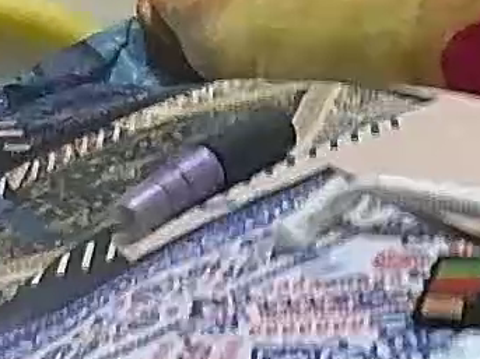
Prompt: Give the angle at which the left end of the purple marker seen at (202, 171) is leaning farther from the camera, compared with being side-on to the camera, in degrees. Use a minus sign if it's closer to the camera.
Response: -31

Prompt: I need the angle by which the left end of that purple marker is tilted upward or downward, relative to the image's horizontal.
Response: 31° downward

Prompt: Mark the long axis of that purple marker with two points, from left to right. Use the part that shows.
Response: (116, 226) and (290, 120)

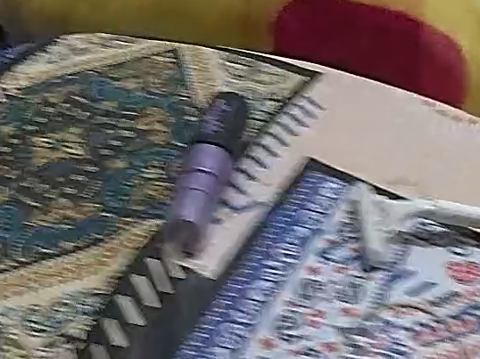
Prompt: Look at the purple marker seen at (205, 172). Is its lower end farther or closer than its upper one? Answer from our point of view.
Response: closer

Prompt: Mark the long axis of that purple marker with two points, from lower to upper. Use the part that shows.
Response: (178, 252) and (234, 92)

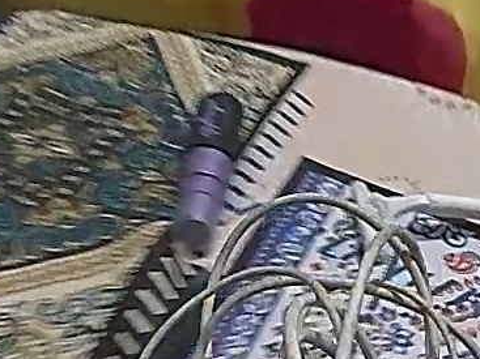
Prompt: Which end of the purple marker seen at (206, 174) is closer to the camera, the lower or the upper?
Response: the lower end

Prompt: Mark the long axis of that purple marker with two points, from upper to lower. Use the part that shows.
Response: (226, 93) and (188, 255)

